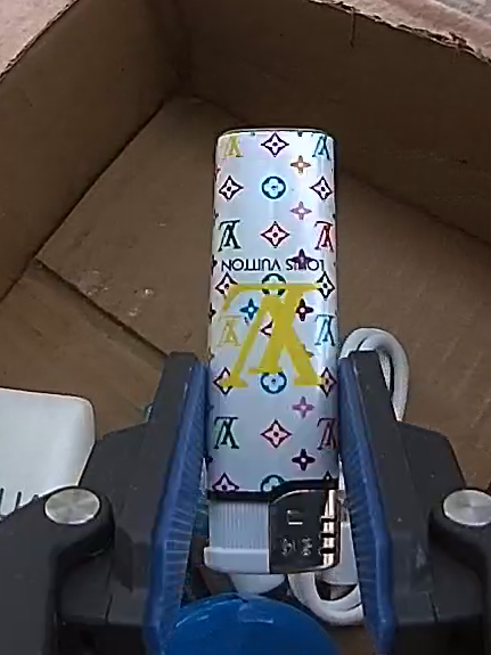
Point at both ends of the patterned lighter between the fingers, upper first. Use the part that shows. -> (273, 129) and (272, 573)
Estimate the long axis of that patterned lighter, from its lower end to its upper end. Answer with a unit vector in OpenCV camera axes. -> [0.01, -0.99, 0.15]
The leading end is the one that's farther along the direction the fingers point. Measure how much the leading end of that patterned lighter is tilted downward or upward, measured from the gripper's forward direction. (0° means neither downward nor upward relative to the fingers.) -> 55° up
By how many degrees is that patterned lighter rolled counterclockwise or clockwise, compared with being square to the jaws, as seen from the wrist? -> 0°
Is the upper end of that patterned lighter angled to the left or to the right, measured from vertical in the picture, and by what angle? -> 0°
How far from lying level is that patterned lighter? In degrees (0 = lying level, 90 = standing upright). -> 11°
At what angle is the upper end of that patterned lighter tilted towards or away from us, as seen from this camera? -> 7° away
